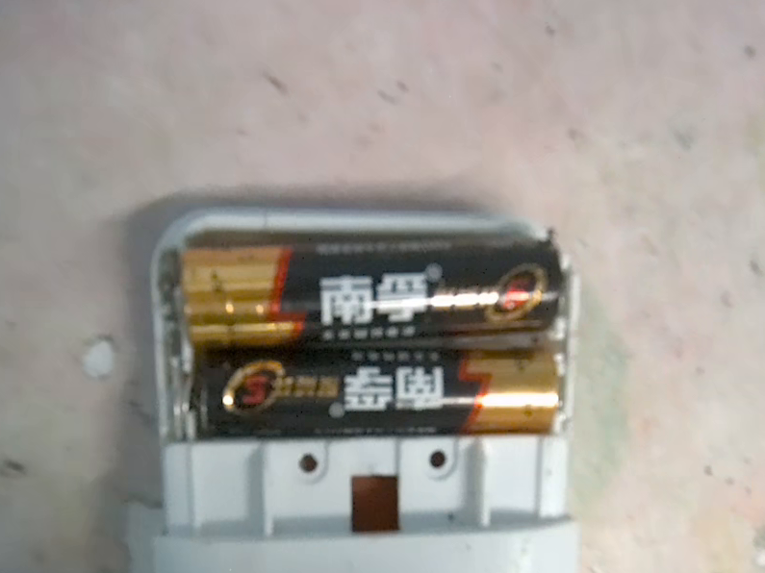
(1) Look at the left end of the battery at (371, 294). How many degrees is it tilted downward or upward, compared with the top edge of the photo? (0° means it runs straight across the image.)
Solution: 1° down.
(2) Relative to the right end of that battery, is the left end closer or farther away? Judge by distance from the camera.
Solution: Closer.
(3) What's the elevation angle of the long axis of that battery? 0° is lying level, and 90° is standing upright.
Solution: 5°.
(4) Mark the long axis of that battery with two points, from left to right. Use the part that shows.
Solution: (181, 299) and (562, 290)
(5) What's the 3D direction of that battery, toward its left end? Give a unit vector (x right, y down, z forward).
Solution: (-0.99, 0.02, -0.17)
